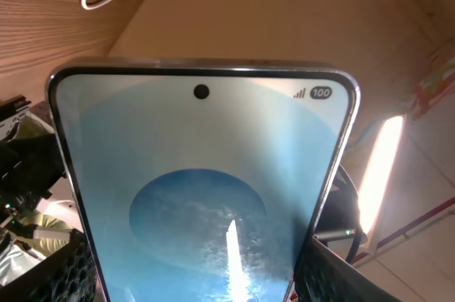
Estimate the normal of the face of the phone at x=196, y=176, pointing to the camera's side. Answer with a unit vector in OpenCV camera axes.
(0.08, 0.48, -0.87)
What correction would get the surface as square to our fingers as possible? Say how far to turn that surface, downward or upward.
Turn it upward by 3 deg
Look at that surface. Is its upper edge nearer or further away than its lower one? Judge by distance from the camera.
Nearer
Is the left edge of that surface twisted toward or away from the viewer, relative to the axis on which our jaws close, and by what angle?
Away from the viewer by 1 deg
